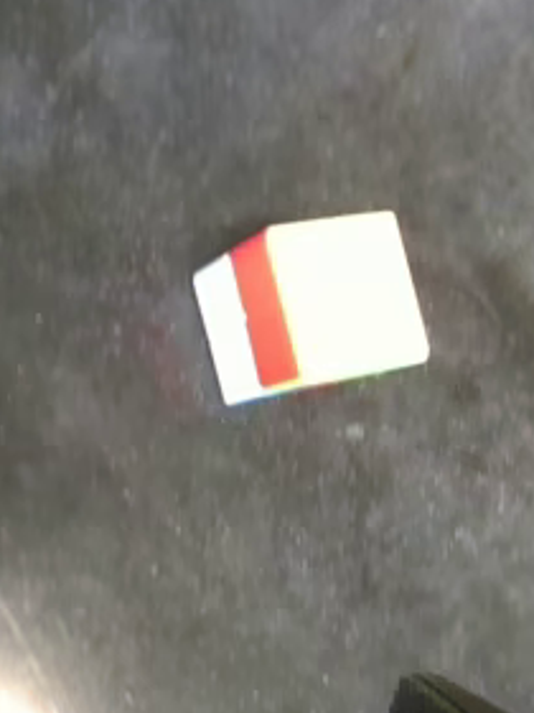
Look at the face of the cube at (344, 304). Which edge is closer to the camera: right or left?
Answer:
the left edge
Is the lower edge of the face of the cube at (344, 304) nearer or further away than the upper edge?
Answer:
nearer
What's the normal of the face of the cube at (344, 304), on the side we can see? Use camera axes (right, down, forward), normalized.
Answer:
(0.50, -0.17, -0.85)
